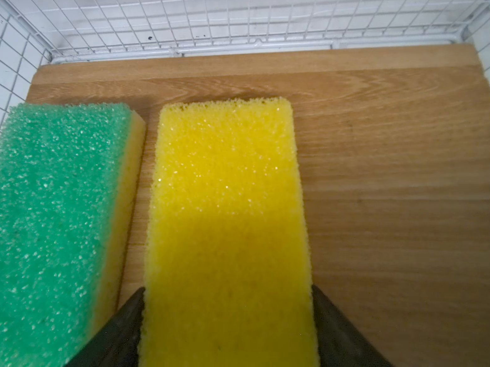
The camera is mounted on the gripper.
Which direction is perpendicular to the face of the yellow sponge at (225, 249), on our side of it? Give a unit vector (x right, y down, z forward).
(0.02, -0.25, -0.97)

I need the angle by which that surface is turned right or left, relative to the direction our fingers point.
Left by 6°

